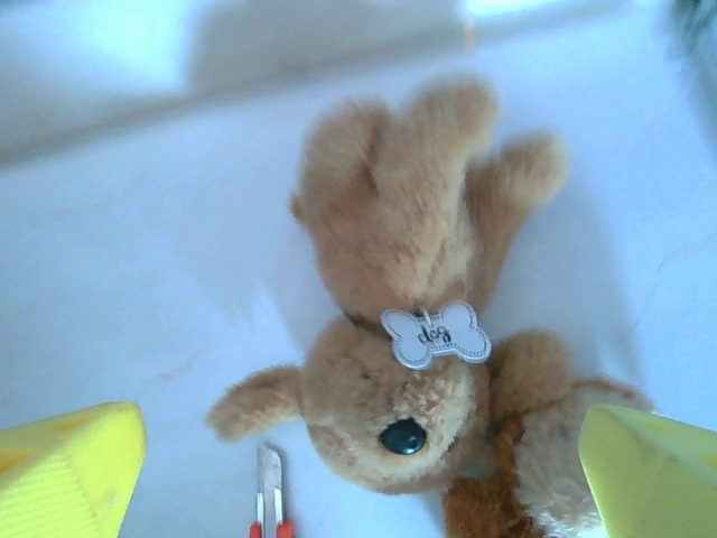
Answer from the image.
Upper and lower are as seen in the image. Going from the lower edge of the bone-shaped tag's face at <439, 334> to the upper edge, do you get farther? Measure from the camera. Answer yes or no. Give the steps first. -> Normal (right, down, forward): x=0.16, y=-0.64, z=-0.75
Result: yes
